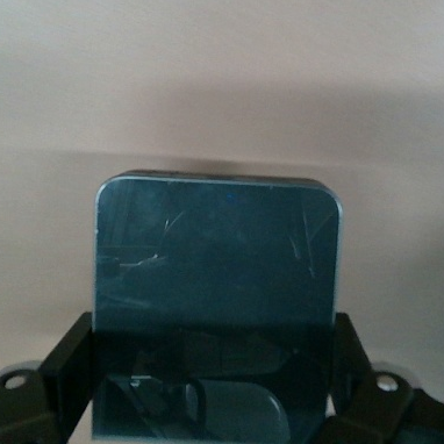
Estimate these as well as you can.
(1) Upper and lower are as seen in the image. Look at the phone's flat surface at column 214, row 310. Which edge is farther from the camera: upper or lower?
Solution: Lower.
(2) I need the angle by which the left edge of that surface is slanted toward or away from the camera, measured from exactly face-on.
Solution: 5° away.
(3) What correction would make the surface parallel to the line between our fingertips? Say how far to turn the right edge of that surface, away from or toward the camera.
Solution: Turn it 1° away from the camera.
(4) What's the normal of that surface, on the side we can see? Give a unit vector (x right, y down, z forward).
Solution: [-0.07, 0.14, -0.99]
